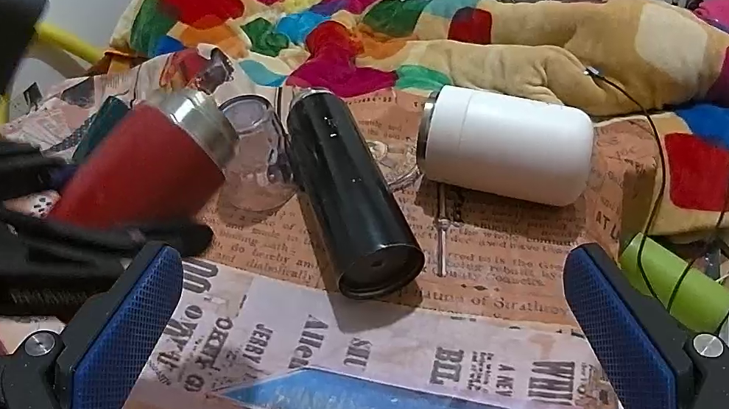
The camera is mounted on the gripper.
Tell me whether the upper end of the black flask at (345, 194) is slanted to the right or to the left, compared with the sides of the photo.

left

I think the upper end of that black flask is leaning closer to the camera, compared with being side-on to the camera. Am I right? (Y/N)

N

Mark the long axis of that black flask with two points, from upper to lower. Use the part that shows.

(307, 91) and (385, 296)

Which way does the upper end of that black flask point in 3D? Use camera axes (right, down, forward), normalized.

(-0.29, -0.72, 0.63)

